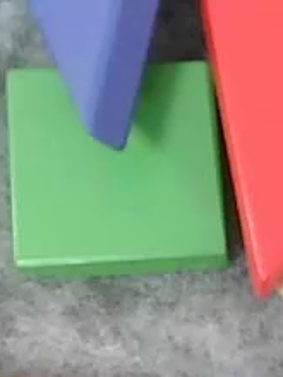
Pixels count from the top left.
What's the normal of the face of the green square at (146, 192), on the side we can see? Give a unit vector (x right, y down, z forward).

(-0.18, -0.17, -0.97)

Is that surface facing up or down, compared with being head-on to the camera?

up

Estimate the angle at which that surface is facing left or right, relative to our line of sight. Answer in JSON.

{"direction": "left", "degrees": 10}

